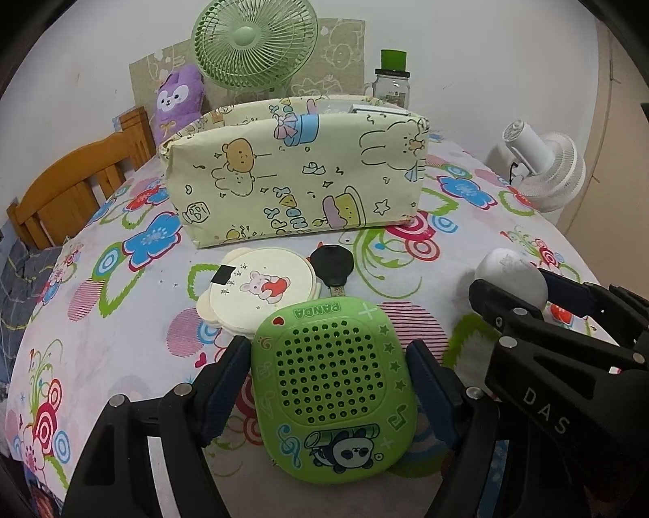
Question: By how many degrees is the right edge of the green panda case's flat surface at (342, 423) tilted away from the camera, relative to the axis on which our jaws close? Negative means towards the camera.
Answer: -3

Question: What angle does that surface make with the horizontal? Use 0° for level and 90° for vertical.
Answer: 8 degrees.

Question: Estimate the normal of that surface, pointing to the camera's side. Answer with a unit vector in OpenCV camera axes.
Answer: [-0.04, -0.62, -0.79]

